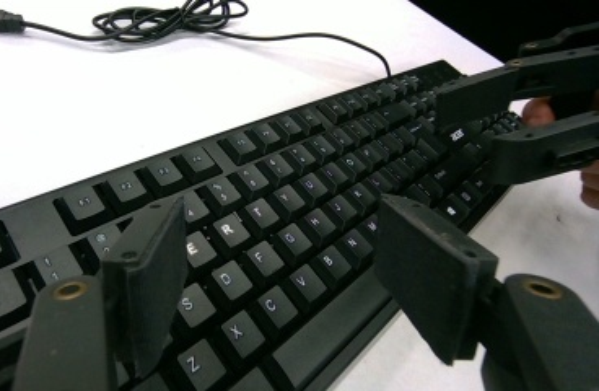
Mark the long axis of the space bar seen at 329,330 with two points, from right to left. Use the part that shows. 383,282 and 273,380
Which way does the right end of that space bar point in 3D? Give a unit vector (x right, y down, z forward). x=0.67, y=-0.34, z=0.66
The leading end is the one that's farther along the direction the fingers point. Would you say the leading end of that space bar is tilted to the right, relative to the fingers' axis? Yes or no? Yes.
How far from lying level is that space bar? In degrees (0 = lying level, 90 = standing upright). 1°.
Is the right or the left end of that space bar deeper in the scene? Right.
